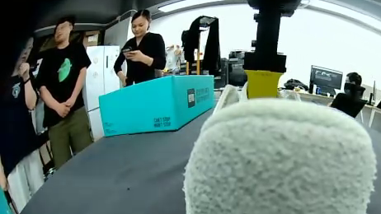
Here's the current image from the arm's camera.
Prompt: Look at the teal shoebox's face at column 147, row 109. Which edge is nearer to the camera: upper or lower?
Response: Upper

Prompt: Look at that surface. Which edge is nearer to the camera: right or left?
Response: Right

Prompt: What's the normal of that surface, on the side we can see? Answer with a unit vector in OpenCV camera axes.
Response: x=-0.39, y=0.17, z=-0.90

